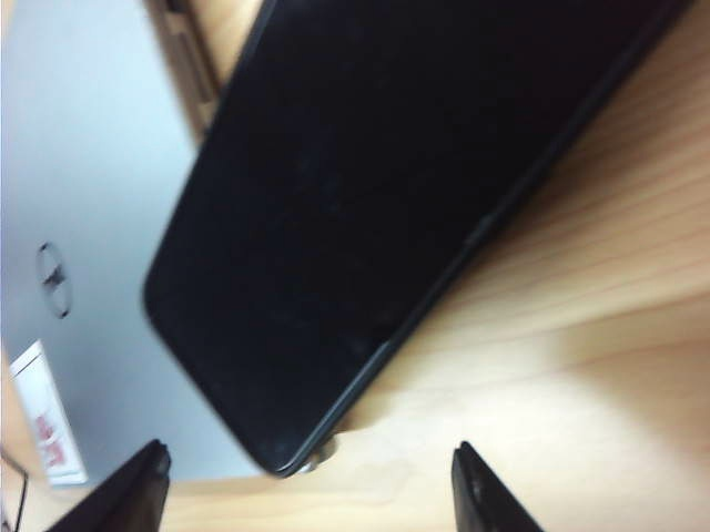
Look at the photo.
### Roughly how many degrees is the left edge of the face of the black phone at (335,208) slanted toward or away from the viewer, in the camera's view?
away by 35 deg

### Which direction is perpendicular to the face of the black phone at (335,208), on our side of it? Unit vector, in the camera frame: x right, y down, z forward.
x=-0.53, y=0.13, z=-0.84

